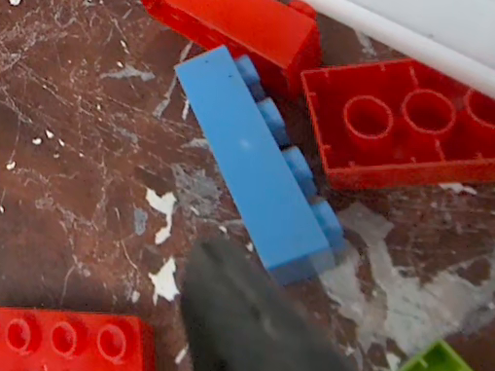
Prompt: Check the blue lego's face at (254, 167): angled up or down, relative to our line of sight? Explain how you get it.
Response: Normal (right, down, forward): x=-0.15, y=-0.22, z=-0.96
Result: Up

